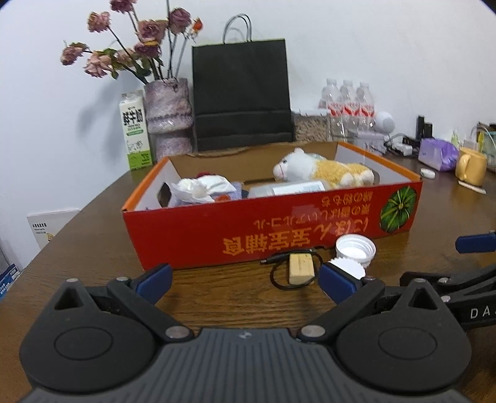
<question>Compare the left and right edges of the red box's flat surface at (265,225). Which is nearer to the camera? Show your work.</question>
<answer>Normal (right, down, forward): (0.14, 0.45, -0.88)
Result: the left edge</answer>
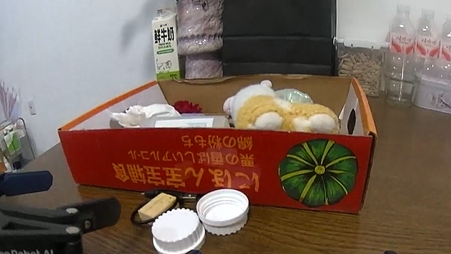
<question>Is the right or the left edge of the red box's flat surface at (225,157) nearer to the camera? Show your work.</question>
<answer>Normal (right, down, forward): (-0.34, 0.39, -0.86)
Result: the right edge</answer>
